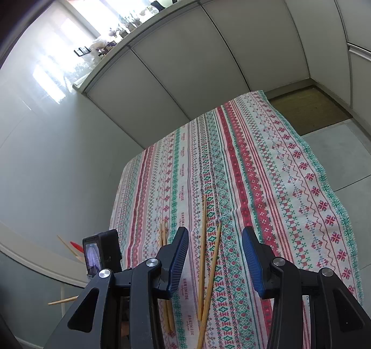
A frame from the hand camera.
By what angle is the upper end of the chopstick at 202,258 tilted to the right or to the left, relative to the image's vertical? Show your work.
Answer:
Ends: upper 205,194; lower 200,320
Result: 2° to the right
